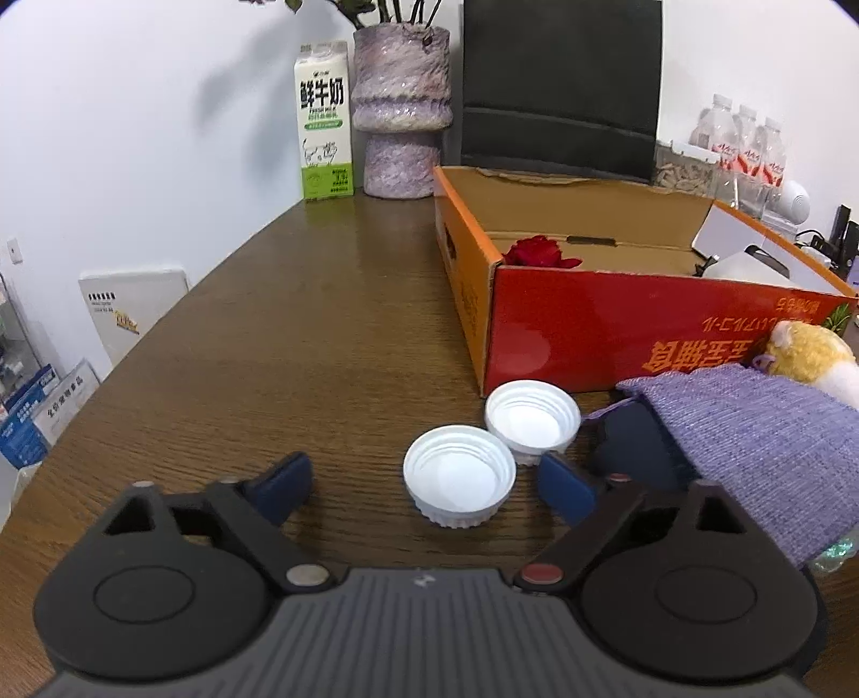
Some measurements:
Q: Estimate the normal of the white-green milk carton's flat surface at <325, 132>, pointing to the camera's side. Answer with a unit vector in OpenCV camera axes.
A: x=0.15, y=0.56, z=-0.81
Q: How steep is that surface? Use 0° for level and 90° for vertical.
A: 89 degrees
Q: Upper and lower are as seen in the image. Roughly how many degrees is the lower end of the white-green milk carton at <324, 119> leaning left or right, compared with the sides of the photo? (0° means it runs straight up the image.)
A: 2 degrees right
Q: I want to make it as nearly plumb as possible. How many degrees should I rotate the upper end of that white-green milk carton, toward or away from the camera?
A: turn it 2 degrees toward the camera
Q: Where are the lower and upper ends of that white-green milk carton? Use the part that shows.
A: <328, 197> and <322, 41>
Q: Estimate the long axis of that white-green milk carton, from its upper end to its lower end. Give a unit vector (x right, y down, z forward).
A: x=-0.02, y=0.83, z=0.56
